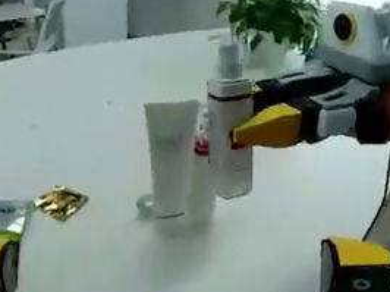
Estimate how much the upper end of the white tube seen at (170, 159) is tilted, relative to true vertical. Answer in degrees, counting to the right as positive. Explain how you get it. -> Ends: upper (171, 99); lower (170, 218)
Axis, lower to upper (right, down, forward): [0.04, -0.86, -0.51]
Up: [0.08, -0.84, -0.53]
Result: -2
